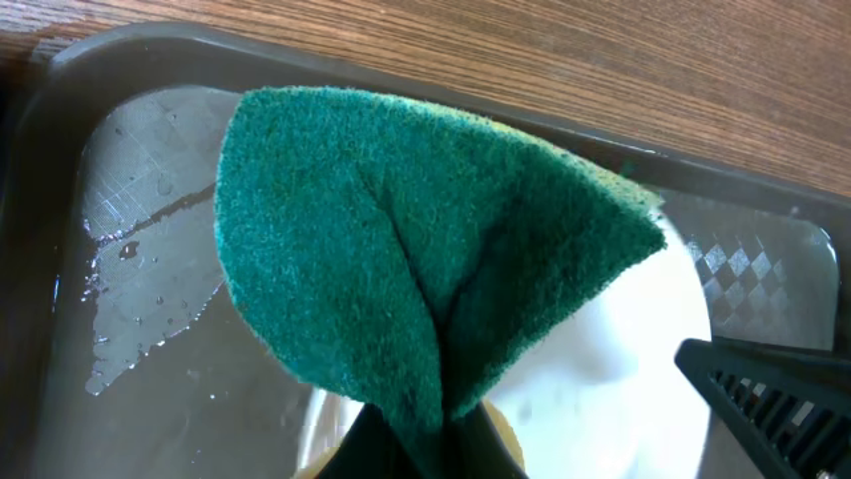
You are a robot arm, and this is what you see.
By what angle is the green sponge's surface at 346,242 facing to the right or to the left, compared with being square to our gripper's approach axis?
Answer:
4 degrees left
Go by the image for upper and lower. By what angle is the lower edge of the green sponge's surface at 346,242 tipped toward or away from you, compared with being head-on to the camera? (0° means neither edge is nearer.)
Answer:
4 degrees away
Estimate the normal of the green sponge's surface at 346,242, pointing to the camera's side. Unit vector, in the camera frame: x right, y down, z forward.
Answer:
(-0.07, 0.06, -1.00)
